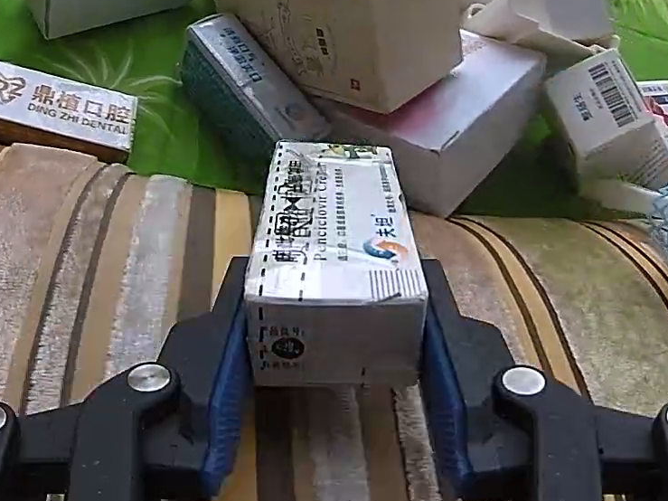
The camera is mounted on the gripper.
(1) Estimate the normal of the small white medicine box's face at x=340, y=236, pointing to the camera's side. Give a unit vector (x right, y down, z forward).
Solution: x=0.02, y=-0.81, z=-0.58
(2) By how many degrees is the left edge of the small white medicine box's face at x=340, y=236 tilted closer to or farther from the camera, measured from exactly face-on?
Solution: 3° closer.
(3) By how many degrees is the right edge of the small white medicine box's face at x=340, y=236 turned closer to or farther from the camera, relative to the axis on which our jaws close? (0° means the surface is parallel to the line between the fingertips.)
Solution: 1° farther.
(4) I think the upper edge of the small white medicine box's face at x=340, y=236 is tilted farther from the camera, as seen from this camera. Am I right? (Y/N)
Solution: Y
